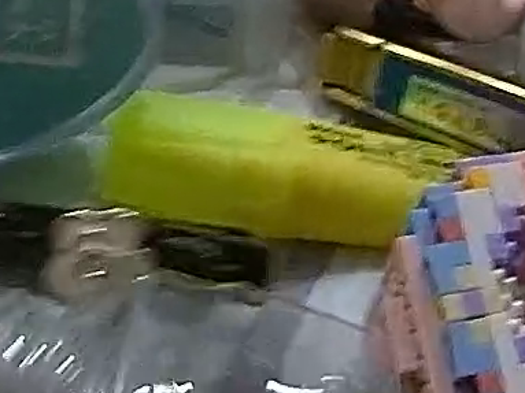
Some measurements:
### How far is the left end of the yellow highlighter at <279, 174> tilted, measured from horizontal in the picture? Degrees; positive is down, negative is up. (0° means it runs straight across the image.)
-8

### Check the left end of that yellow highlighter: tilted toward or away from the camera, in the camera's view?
Toward the camera

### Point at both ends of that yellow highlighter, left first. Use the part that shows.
<102, 151> and <454, 199>

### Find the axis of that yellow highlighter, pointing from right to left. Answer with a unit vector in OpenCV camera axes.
(-0.96, -0.13, -0.26)

